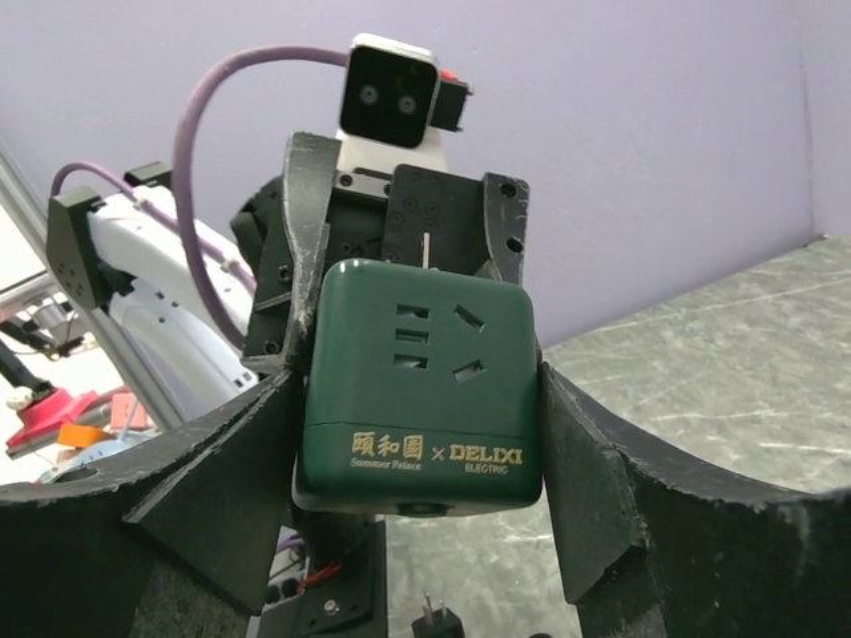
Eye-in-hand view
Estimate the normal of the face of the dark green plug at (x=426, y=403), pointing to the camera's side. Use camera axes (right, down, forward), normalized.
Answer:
(0.22, -0.39, -0.89)
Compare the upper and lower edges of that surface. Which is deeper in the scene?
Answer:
upper
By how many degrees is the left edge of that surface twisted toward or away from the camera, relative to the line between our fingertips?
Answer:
toward by 15 degrees
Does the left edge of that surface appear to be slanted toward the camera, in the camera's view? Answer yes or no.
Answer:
yes
